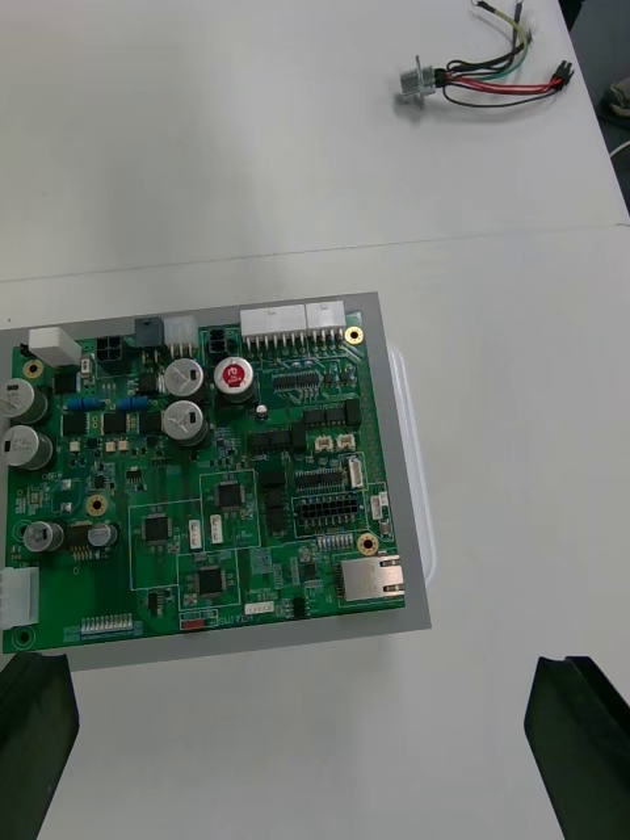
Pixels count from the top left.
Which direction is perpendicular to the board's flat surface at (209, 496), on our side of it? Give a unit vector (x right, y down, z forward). x=0.02, y=-0.24, z=-0.97
